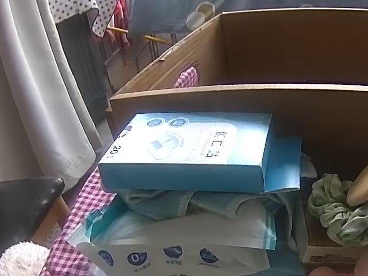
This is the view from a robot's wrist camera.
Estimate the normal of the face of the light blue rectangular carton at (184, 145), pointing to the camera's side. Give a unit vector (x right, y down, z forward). x=-0.14, y=-0.86, z=-0.49
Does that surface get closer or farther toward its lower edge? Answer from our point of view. closer
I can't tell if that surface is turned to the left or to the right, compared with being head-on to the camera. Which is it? left
